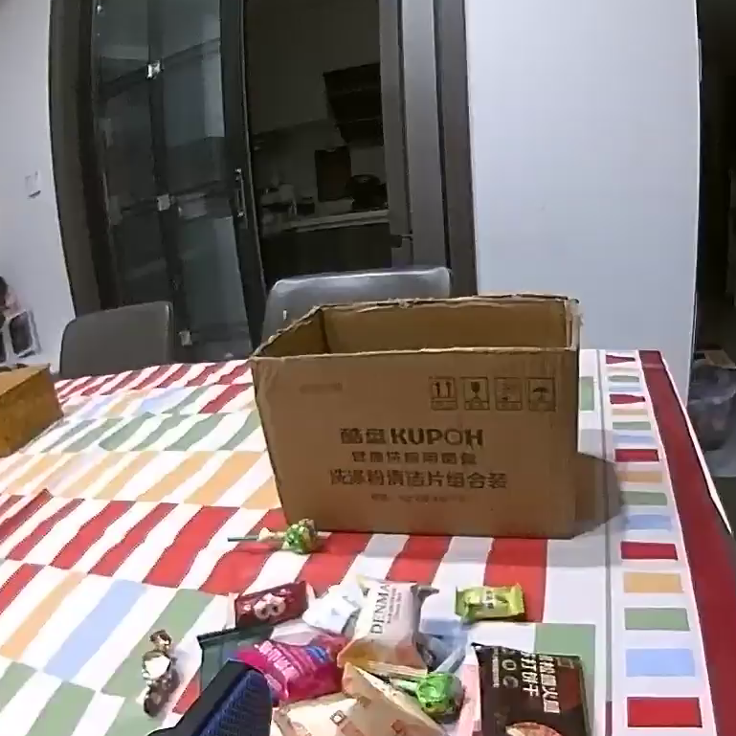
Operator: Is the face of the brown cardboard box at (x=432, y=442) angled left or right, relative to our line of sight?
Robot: left
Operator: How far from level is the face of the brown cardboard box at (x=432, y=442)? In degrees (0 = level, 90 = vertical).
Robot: 87°
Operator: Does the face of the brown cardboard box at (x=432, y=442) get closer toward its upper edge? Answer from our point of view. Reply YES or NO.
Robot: YES
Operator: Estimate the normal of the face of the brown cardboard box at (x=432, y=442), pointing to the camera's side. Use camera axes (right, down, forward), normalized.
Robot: [-0.31, 0.37, -0.87]
